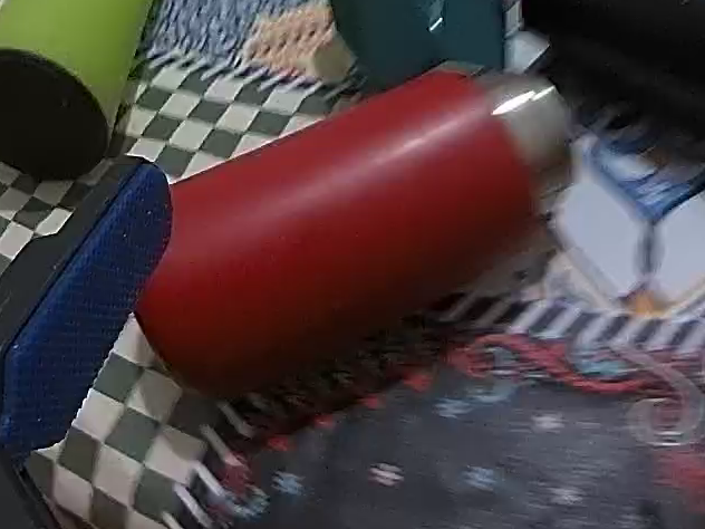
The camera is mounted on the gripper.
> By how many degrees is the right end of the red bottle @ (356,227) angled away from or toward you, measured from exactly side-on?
away from me by 11 deg
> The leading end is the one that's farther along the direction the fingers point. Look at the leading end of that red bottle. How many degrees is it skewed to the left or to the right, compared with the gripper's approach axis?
to the right by 55 deg
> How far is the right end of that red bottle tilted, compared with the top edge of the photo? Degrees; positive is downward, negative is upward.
-31
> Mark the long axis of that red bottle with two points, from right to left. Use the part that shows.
(558,97) and (150,343)
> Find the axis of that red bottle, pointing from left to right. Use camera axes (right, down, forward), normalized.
x=0.84, y=-0.53, z=0.14
